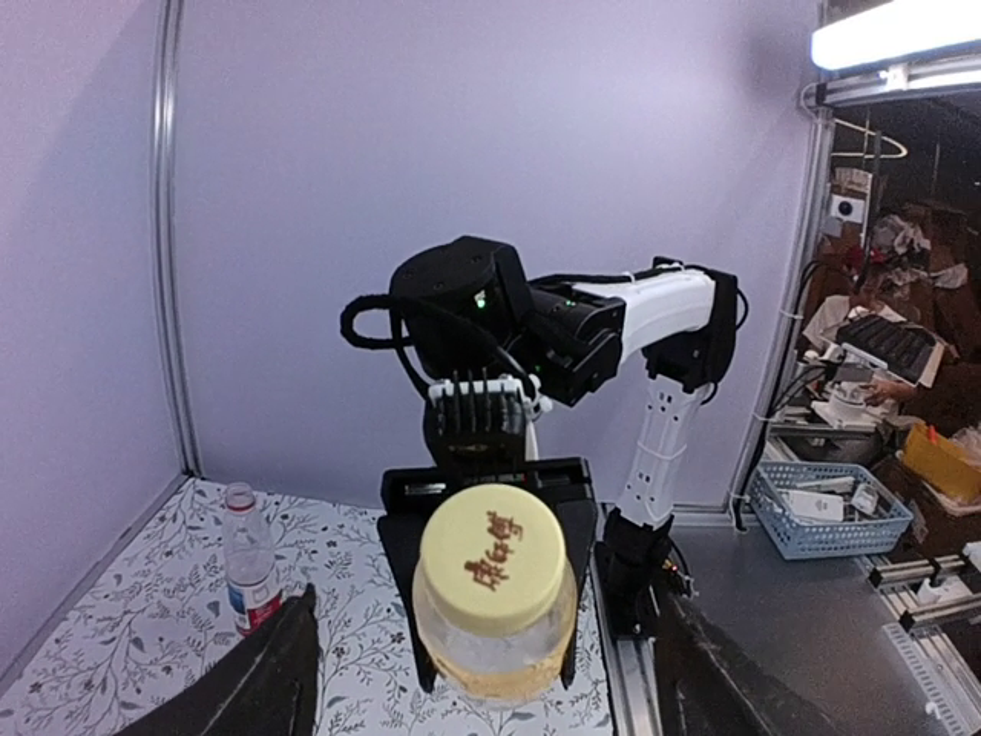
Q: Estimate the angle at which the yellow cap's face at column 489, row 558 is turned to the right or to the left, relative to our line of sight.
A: 3 deg left
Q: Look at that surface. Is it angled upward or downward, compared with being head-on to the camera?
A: Up
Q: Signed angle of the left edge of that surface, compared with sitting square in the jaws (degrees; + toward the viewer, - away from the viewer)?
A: -3
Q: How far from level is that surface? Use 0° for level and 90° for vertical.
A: 28 deg
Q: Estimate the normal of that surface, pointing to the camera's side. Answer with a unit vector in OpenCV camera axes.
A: (-0.05, -0.67, -0.74)
